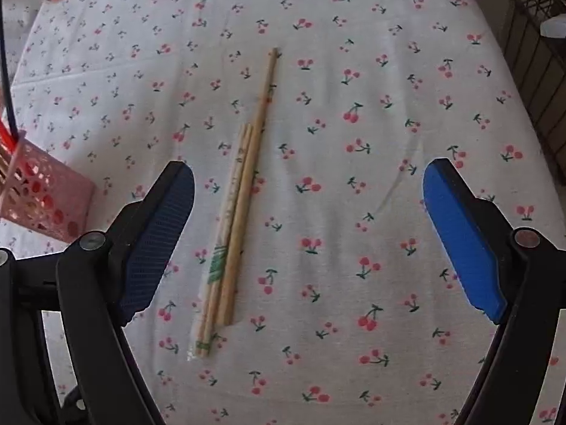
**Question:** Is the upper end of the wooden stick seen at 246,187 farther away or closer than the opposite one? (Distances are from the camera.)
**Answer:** farther away

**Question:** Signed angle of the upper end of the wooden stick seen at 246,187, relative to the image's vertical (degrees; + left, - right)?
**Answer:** -11

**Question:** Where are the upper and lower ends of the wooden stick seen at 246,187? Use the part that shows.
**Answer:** 275,48 and 221,326

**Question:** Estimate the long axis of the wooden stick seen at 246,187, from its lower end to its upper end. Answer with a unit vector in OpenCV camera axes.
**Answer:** (0.15, -0.97, 0.19)

